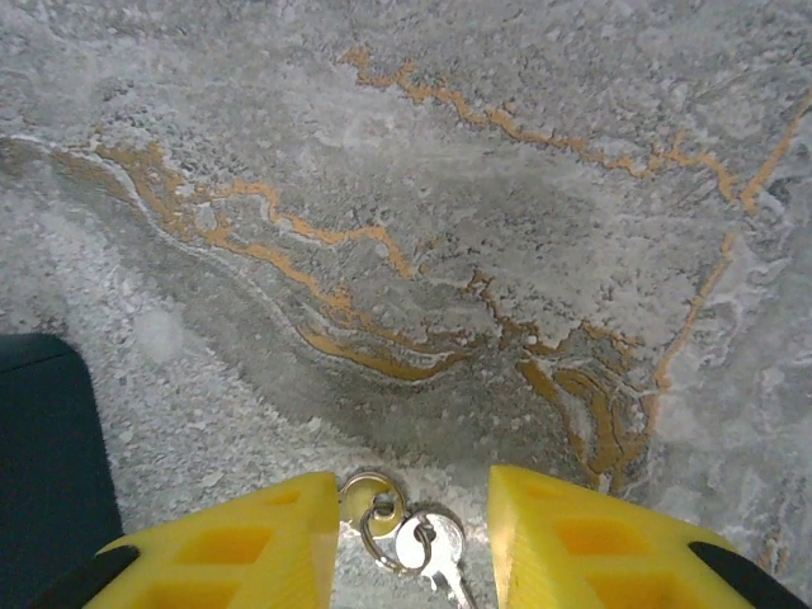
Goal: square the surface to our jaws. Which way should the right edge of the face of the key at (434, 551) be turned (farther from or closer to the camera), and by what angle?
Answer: Turn it farther from the camera by 10 deg
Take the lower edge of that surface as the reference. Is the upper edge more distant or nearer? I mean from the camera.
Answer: Nearer
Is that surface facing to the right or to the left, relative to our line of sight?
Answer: To the left
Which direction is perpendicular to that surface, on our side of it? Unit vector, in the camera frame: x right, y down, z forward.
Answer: x=-0.18, y=0.18, z=-0.97
